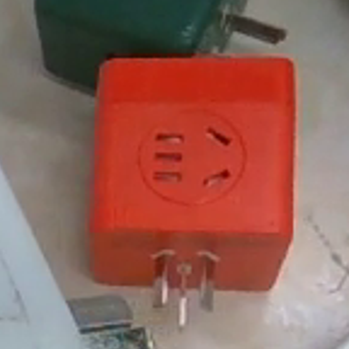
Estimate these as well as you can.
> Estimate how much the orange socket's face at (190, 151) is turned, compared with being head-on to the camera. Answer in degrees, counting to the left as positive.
-3
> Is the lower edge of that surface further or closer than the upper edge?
Closer
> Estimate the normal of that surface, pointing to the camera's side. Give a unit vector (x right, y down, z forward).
x=0.03, y=-0.38, z=-0.93
